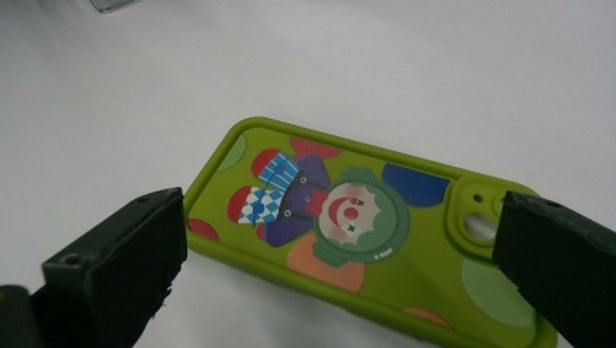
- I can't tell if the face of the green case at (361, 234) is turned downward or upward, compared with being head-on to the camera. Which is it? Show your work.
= Normal (right, down, forward): [-0.05, -0.56, -0.83]
Result: Up
